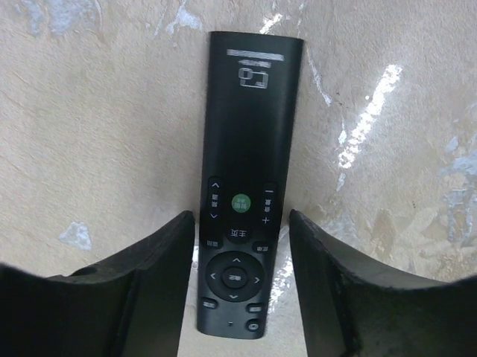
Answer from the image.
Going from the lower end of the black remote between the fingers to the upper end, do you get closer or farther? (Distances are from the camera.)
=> closer
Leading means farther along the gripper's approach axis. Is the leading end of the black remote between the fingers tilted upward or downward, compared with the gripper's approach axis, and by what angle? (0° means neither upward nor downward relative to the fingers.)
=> 55 deg up
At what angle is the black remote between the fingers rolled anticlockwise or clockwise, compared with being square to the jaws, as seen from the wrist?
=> 8 deg clockwise
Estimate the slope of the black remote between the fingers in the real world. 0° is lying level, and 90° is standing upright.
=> 2 deg
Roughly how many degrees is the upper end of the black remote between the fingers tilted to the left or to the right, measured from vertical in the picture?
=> 7 deg right
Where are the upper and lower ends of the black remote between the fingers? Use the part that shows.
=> <262, 34> and <224, 337>
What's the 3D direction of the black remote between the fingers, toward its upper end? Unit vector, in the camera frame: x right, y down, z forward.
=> (0.11, -0.96, -0.24)
